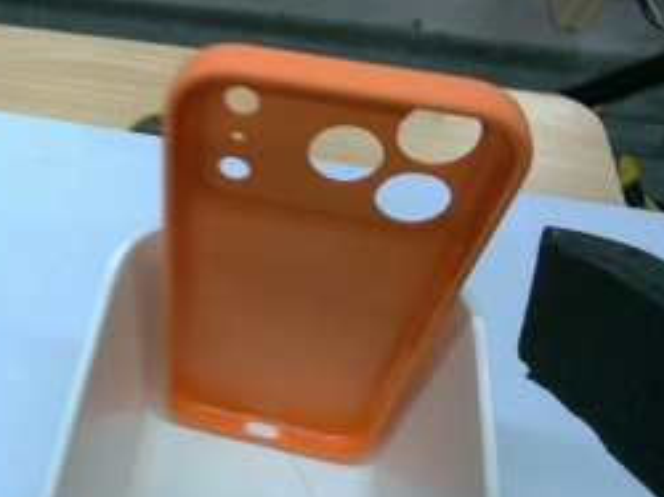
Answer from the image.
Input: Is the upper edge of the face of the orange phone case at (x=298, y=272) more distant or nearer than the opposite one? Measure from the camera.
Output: nearer
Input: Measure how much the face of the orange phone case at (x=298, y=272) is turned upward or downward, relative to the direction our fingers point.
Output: downward by 25 deg
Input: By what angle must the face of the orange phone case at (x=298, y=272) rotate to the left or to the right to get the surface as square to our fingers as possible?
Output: turn it to the right by 15 deg
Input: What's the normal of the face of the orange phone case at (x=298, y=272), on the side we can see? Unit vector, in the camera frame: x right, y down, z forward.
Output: (-0.06, 0.71, -0.70)
